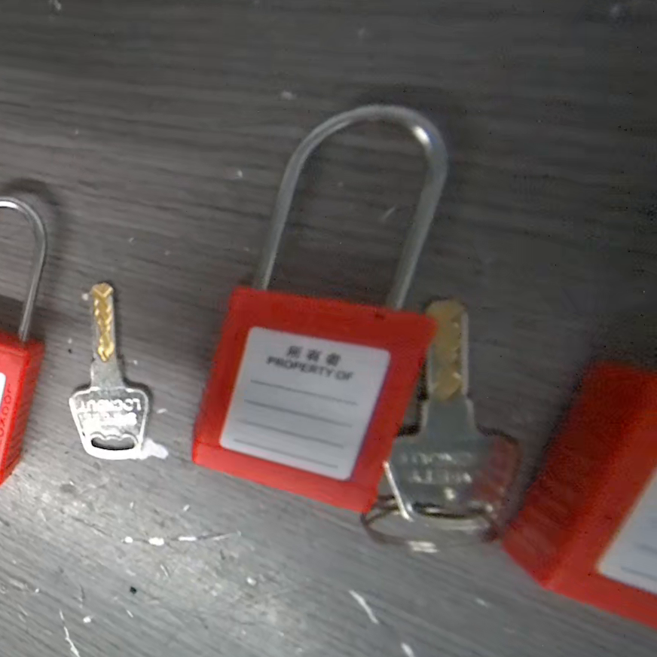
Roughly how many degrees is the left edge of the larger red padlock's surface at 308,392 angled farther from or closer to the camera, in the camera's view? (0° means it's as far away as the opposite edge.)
Closer by 7 degrees.
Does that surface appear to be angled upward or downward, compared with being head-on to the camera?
Down.
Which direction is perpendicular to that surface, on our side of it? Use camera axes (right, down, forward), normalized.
[0.15, 0.12, -0.98]
